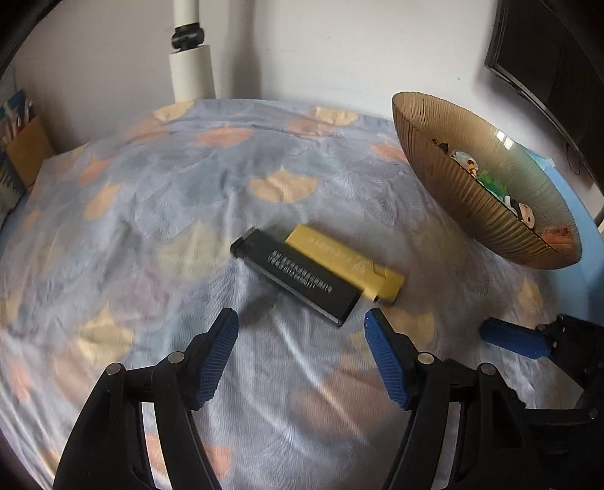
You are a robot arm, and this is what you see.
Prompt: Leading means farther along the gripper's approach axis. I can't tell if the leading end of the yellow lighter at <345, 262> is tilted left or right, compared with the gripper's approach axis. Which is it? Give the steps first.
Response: Ends: left <291, 230>; right <398, 295>
Axis, right to left (right, down, forward): [-0.82, -0.50, 0.29]
Fingers: [-0.02, -0.24, 0.97]
Result: left

